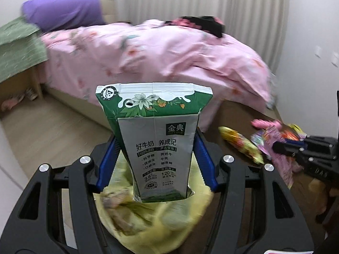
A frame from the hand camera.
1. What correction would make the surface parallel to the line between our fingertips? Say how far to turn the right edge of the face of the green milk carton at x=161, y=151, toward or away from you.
Turn it 2° toward me.
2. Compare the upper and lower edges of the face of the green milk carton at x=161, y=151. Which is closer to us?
The upper edge.
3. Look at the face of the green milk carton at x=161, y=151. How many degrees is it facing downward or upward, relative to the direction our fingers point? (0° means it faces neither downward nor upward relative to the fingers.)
7° downward.
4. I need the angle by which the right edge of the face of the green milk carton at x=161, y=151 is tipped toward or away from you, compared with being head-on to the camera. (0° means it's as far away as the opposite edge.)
6° away from me.
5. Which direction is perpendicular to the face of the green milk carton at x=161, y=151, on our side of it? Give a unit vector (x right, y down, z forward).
x=0.12, y=0.56, z=-0.82
